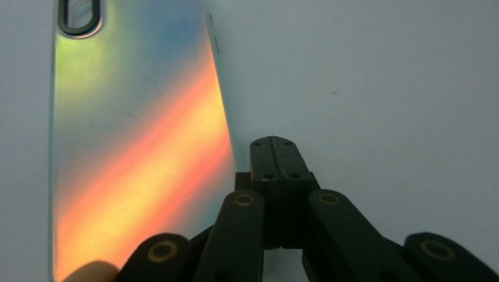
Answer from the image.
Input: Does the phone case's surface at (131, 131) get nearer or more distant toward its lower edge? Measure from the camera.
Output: nearer
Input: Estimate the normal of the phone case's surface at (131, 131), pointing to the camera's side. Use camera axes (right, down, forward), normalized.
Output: (0.05, -0.30, -0.95)
